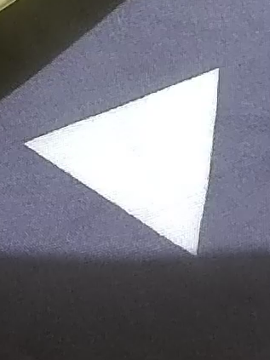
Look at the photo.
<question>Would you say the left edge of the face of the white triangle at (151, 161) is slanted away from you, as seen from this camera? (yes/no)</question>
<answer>No</answer>
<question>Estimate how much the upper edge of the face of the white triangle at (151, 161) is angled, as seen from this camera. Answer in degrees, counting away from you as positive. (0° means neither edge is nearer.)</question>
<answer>12</answer>
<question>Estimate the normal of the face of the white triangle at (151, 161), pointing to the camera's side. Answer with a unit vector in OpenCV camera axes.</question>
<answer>x=0.16, y=-0.16, z=-0.97</answer>
